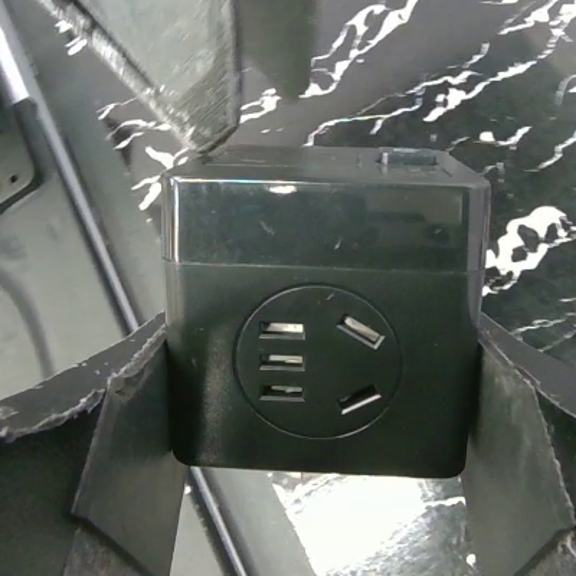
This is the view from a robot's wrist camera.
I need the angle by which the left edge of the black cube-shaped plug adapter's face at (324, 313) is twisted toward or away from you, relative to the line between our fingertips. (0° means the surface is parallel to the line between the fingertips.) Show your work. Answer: Normal (right, down, forward): [-0.11, 0.33, -0.94]
Line between the fingertips: [1.00, 0.00, -0.08]
Result: away from me by 2 degrees
